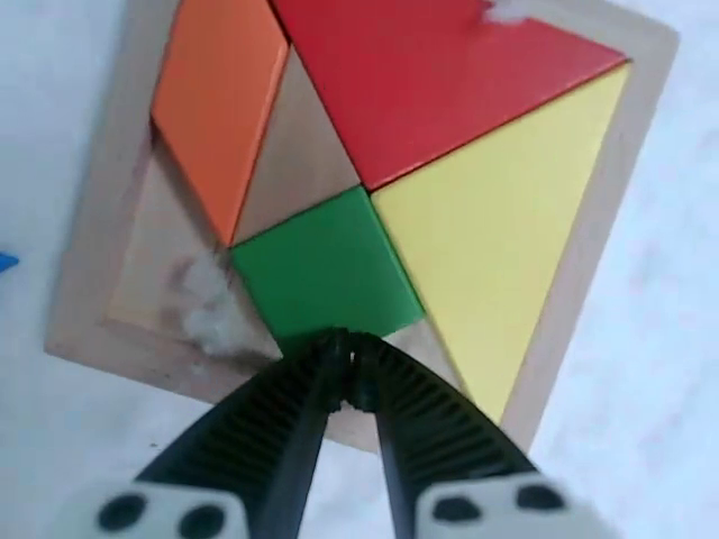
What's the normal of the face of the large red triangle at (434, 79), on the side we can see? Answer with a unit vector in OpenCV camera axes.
[0.04, 0.15, -0.99]
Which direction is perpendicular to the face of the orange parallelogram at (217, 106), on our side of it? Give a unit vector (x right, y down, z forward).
[0.04, 0.17, -0.99]
